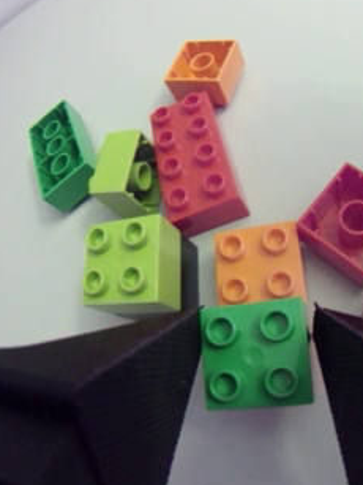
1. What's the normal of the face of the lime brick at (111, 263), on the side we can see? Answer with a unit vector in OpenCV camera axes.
[-0.36, -0.30, -0.88]
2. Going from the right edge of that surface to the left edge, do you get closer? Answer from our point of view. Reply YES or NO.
NO
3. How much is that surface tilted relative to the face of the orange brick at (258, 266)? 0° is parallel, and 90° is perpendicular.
3°
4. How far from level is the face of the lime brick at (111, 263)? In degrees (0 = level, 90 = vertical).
3°
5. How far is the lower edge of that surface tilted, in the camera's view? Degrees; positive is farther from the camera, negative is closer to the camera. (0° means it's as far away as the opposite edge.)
-17
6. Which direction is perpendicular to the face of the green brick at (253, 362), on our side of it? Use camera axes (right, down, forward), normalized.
[-0.29, -0.22, -0.93]
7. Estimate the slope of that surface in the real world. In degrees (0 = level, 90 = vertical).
10°
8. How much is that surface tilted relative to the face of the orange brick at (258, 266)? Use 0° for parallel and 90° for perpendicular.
10°
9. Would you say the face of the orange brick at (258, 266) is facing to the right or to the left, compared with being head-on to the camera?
left
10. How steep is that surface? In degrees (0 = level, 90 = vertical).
2°
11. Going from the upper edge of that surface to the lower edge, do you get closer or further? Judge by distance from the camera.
closer
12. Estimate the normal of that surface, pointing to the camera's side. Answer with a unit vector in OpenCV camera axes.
[-0.38, -0.34, -0.86]
